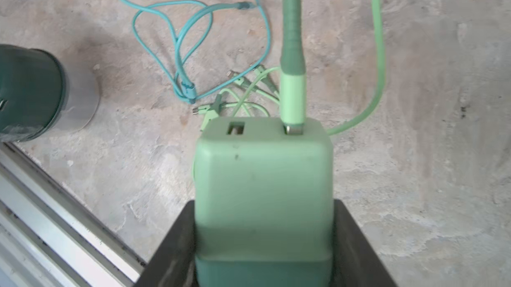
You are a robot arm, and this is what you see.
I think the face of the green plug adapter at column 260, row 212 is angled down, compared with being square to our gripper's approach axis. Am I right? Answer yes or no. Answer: No.
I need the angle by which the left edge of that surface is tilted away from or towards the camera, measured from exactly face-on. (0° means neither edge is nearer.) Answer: Away from the camera by 1 degree.
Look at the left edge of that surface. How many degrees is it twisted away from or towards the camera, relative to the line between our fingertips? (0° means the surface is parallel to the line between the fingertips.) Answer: Away from the camera by 1 degree.
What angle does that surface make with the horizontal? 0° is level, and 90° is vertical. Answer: 13 degrees.
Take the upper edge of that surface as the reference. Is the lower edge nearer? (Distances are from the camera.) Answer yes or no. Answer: No.
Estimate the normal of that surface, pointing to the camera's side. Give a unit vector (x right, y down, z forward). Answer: x=-0.04, y=0.23, z=-0.97
